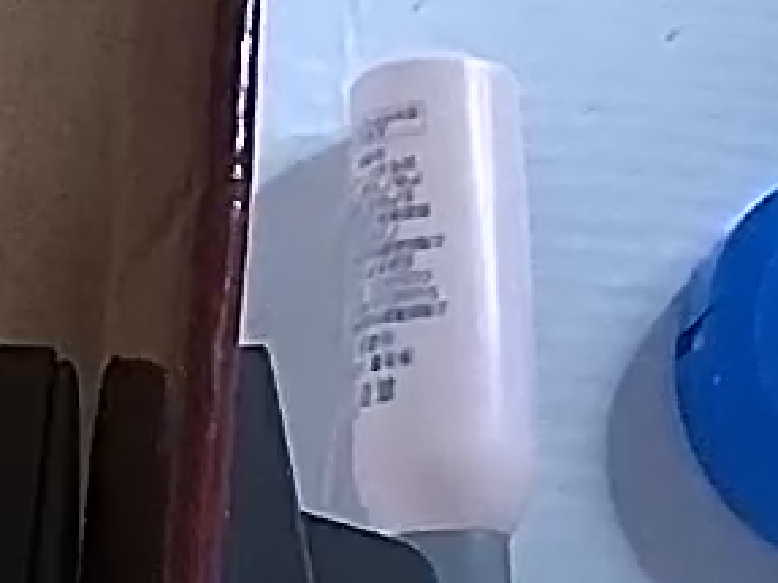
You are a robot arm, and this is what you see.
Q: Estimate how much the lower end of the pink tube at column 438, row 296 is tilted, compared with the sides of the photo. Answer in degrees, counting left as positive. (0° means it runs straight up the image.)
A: -1
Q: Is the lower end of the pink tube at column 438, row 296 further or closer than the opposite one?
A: closer
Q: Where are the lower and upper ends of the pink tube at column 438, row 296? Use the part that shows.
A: column 439, row 536 and column 433, row 56
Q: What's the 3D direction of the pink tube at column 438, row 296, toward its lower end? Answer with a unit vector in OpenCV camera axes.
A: (0.01, 0.96, -0.28)
